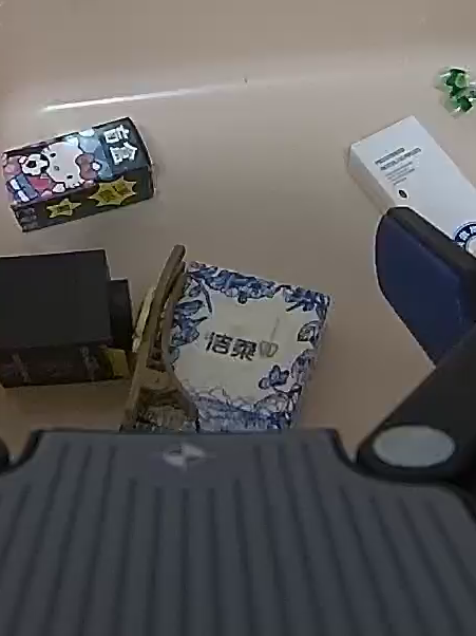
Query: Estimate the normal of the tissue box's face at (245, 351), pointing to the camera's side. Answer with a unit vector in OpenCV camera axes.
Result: (0.04, -0.42, -0.91)
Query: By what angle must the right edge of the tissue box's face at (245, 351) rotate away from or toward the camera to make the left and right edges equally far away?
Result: Turn it 3 degrees toward the camera
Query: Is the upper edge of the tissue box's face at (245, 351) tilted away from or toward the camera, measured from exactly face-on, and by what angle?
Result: 22 degrees away
